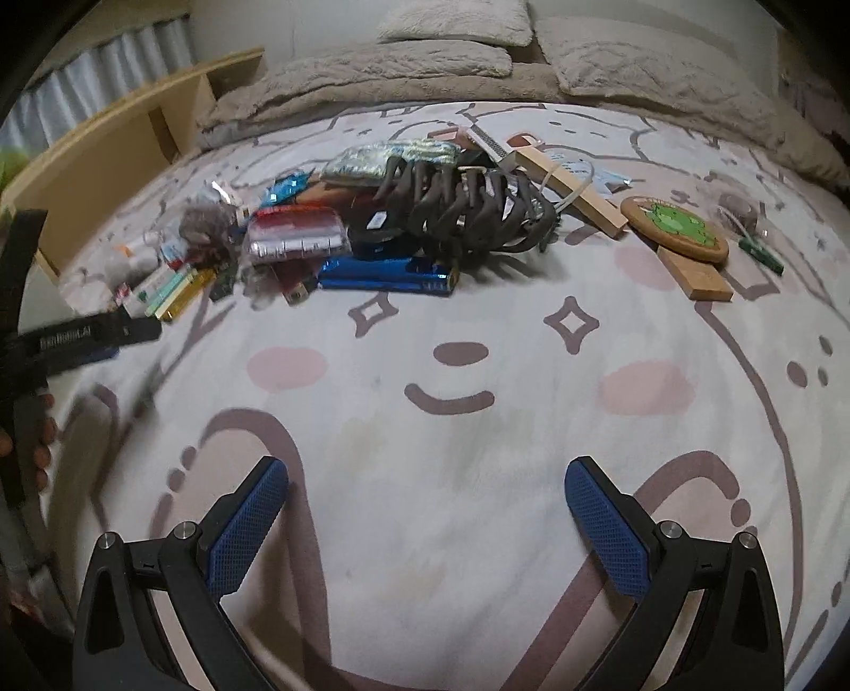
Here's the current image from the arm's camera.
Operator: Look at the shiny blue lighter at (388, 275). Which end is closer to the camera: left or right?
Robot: The right end.
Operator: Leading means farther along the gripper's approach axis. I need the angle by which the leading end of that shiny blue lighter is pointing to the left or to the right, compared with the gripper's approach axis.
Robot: To the left by 71°.
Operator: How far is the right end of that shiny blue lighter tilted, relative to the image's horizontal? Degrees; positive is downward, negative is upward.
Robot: 2
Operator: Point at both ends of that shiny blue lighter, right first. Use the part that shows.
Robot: (458, 279) and (318, 273)
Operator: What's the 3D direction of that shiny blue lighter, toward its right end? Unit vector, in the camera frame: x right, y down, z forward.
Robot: (0.94, 0.13, -0.31)
